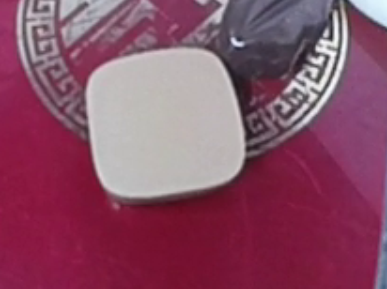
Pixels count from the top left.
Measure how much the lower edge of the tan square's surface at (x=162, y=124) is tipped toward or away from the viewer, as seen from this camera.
22 deg toward

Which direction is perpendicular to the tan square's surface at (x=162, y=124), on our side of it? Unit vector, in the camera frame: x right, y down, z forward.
(0.03, -0.35, -0.94)

